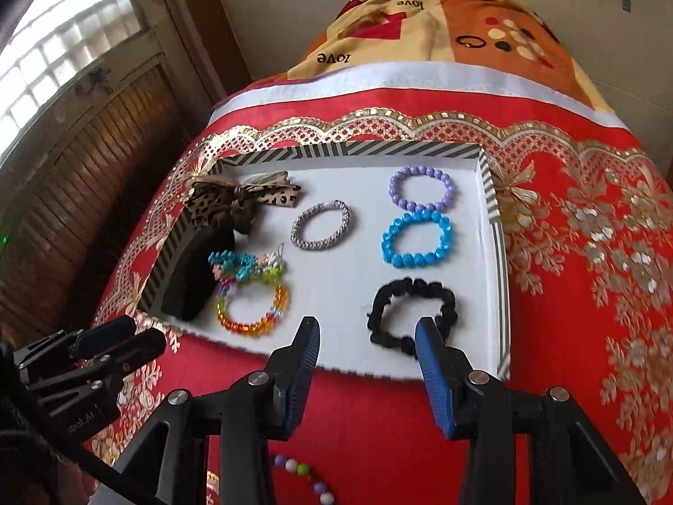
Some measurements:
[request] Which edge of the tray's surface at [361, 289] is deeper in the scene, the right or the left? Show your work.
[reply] Normal (right, down, forward): (-0.25, -0.54, -0.80)
Result: the left edge
